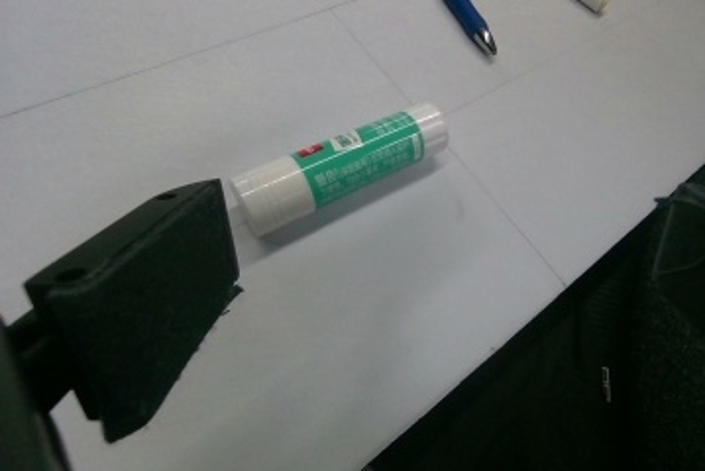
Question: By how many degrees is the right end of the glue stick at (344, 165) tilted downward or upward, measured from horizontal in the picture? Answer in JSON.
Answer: {"direction": "up", "degrees": 25}

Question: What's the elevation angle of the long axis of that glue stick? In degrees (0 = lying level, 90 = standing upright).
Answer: 2 degrees

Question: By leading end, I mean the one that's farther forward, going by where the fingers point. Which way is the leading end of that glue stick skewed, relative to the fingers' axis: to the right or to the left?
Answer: right

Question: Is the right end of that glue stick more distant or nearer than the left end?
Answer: more distant

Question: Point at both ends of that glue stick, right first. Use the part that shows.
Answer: (443, 120) and (242, 212)

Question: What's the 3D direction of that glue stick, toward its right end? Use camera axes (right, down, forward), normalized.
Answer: x=0.85, y=-0.46, z=0.25

